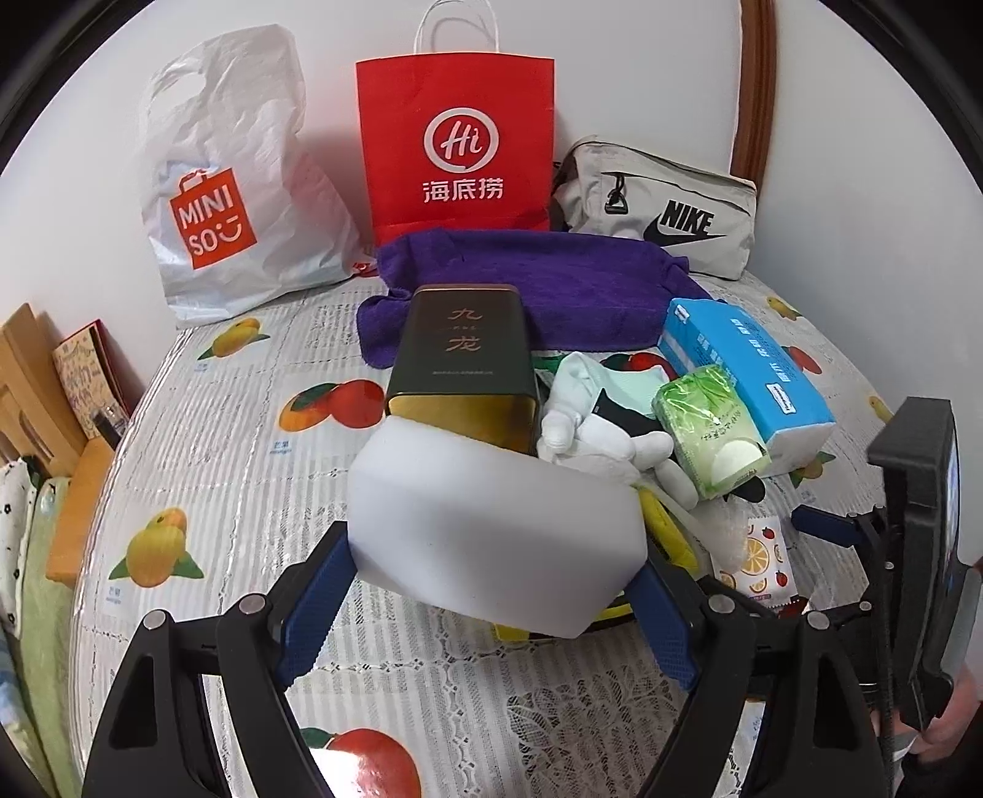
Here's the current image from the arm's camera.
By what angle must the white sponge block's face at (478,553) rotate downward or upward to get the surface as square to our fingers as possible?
turn it up by 10 deg
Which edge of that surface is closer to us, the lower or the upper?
upper
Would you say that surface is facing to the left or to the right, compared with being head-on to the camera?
left
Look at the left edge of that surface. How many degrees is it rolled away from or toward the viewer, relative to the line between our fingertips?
away by 10 deg
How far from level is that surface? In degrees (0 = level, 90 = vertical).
69 deg
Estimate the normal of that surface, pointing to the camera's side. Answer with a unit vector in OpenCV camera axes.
(-0.15, 0.36, -0.92)
